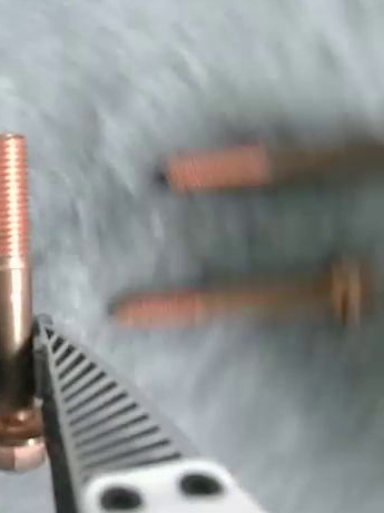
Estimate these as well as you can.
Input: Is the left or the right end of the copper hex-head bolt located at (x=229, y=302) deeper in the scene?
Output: right
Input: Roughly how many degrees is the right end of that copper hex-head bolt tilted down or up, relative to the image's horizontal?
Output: up by 6 degrees
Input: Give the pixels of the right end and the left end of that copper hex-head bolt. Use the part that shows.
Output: (x=368, y=287) and (x=111, y=315)
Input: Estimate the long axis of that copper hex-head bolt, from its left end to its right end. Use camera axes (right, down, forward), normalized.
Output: (0.98, -0.13, 0.14)
